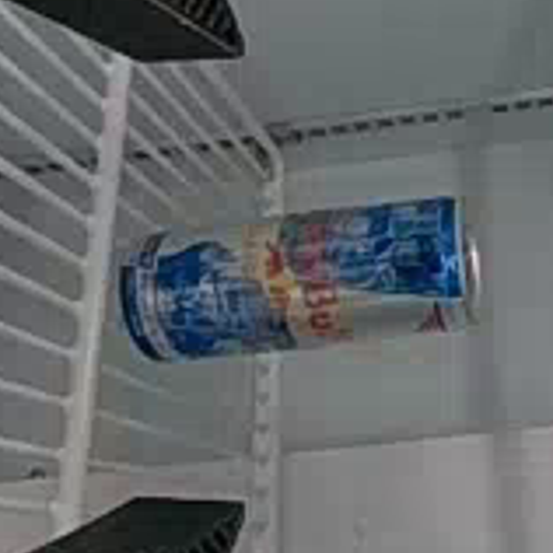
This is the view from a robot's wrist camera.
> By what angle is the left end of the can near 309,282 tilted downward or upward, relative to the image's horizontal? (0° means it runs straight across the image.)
6° down.
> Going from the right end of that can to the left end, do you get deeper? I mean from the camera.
Yes.
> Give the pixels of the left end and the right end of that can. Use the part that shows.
120,304 and 478,263
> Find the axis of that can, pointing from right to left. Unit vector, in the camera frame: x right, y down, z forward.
(-0.94, 0.11, 0.33)
